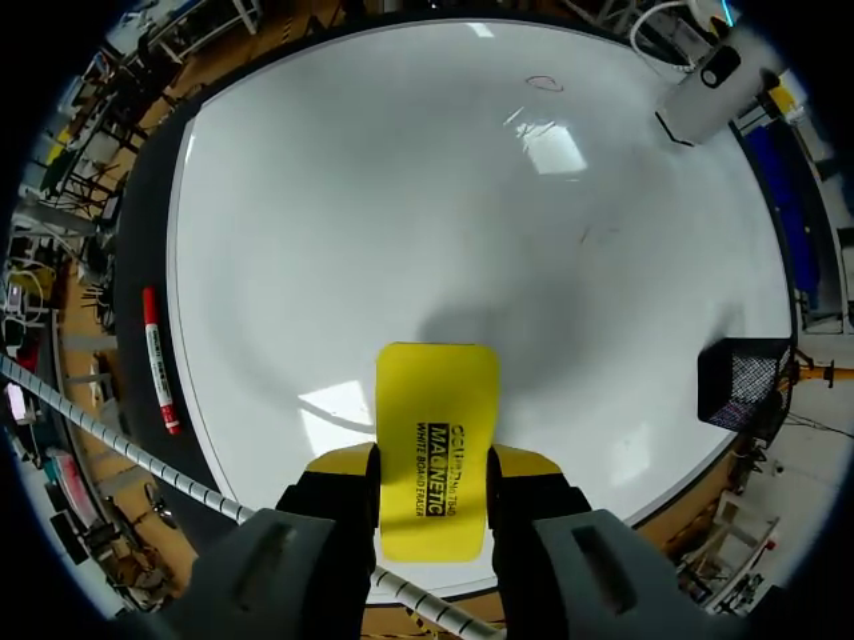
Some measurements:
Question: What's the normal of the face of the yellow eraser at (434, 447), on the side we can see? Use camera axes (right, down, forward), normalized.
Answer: [-0.02, -0.15, -0.99]

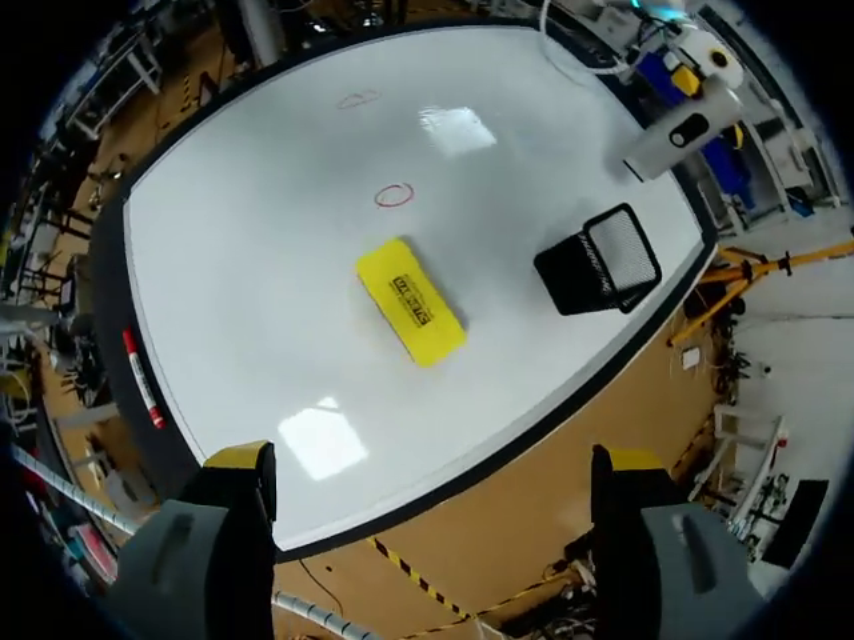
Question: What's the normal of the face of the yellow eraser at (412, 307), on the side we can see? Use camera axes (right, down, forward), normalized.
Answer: [0.08, -0.04, -1.00]

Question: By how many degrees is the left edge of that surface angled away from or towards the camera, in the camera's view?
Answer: 2 deg towards the camera

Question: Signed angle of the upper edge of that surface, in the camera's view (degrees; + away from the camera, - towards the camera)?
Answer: 5

